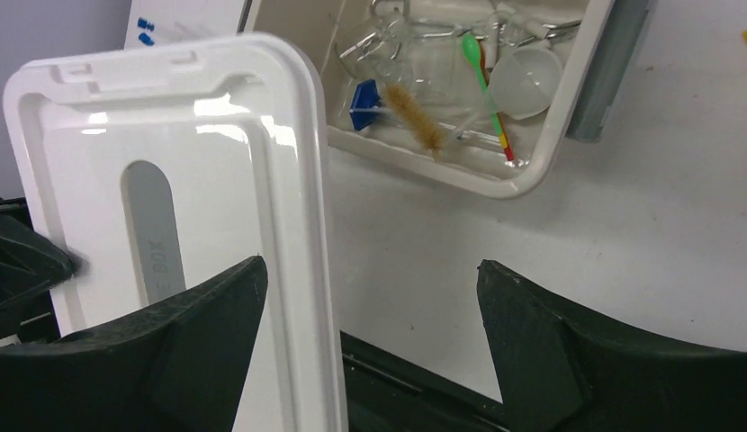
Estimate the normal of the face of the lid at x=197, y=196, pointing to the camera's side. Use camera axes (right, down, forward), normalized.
x=-0.32, y=0.24, z=-0.92
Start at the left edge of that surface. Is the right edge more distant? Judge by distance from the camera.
nope
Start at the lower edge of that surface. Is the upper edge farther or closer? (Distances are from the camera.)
closer
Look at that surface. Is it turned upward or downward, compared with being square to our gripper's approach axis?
up
